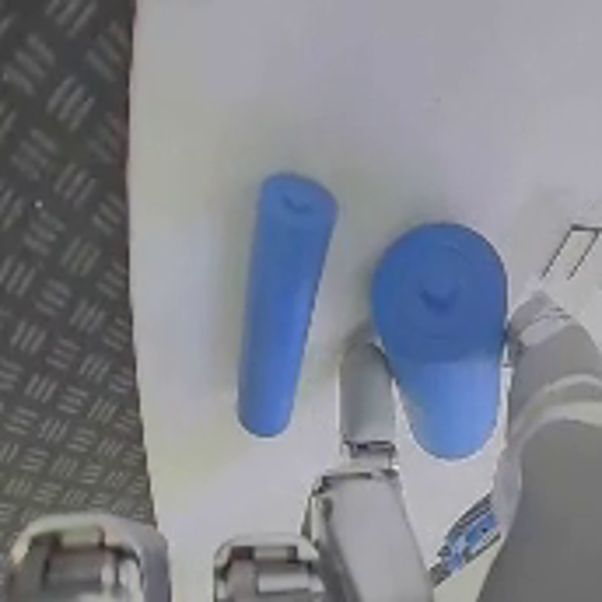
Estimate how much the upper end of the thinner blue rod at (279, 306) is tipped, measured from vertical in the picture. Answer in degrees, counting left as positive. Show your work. Ends: upper (301, 176); lower (264, 436)
Result: -8
